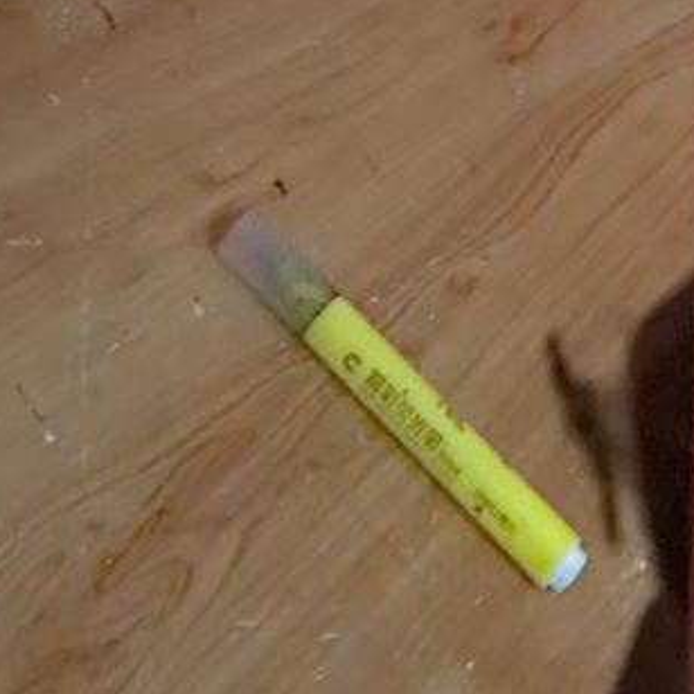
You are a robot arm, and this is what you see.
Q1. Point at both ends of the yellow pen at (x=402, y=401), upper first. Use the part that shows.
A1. (x=233, y=224) and (x=573, y=582)

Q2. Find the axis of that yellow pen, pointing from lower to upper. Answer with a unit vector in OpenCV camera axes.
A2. (-0.70, -0.68, 0.20)

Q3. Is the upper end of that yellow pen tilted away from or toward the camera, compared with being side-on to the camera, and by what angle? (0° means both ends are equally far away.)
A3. away by 9°

